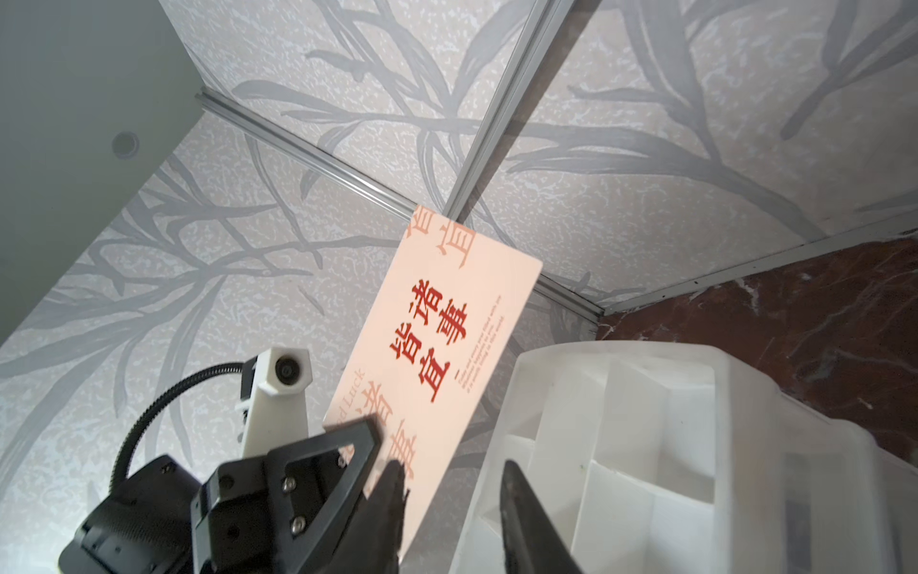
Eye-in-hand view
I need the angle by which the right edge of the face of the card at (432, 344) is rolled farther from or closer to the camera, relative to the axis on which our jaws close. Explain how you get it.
Normal (right, down, forward): x=-0.61, y=-0.22, z=-0.76
Line between the fingertips: x=1.00, y=0.01, z=0.03
Result: 40° closer.

